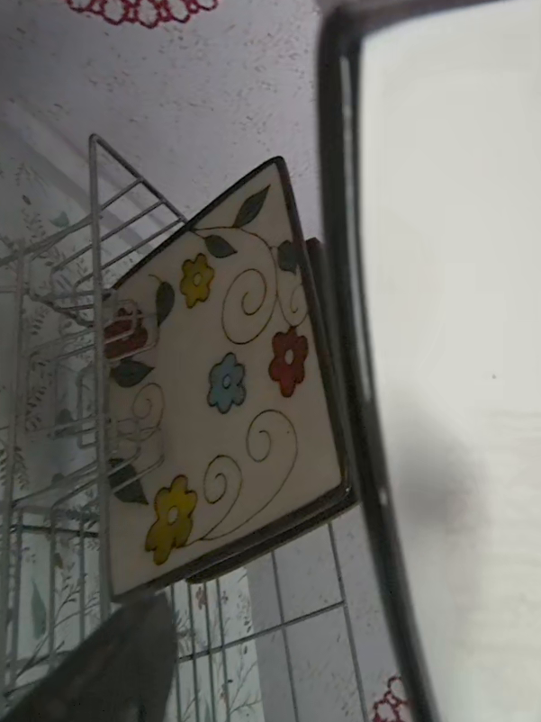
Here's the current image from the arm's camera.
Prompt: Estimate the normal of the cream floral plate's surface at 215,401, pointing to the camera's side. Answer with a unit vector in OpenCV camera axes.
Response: [-0.71, -0.16, -0.69]

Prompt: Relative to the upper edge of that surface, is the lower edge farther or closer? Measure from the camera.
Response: closer

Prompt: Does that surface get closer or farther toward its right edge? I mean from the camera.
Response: closer

